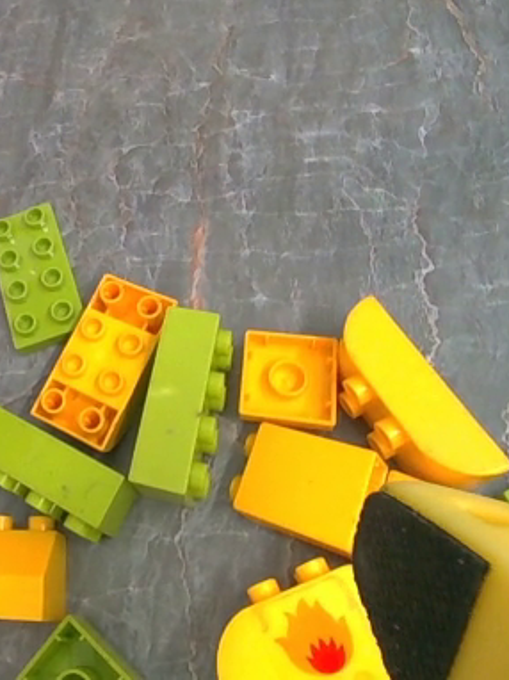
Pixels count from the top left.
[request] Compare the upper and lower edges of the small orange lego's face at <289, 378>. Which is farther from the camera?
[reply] upper
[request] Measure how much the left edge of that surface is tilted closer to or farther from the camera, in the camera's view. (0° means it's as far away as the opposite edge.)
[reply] 1° farther
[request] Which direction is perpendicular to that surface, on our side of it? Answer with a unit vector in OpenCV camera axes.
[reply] [-0.07, -0.31, -0.95]
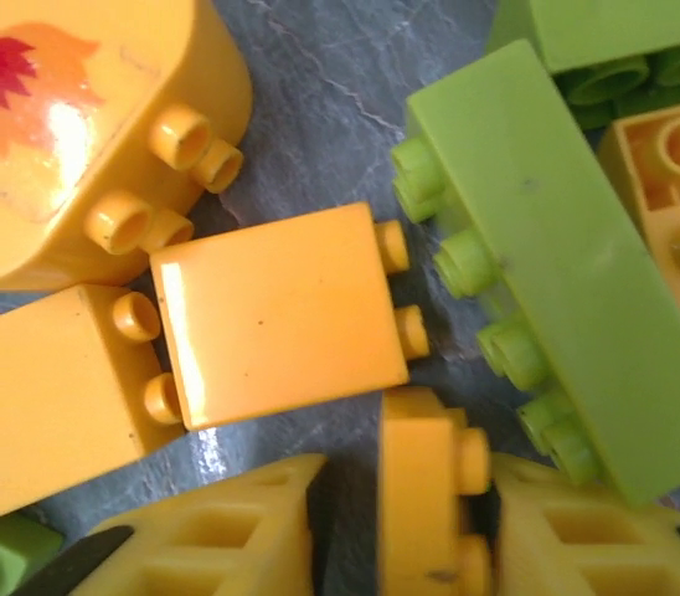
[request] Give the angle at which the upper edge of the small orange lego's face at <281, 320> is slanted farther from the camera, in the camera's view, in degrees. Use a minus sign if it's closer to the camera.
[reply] 0
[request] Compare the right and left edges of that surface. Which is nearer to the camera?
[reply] right
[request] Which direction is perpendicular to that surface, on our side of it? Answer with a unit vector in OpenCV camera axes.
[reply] [-0.12, -0.04, -0.99]
